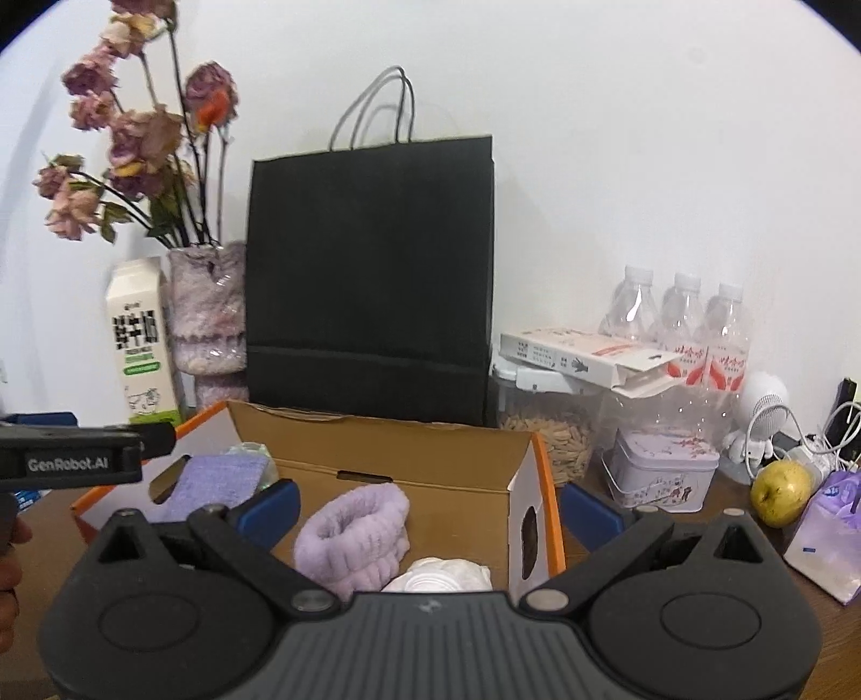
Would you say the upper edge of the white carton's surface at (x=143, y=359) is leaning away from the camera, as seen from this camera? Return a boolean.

false

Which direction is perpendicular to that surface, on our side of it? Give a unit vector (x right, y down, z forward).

(0.43, 0.22, -0.87)

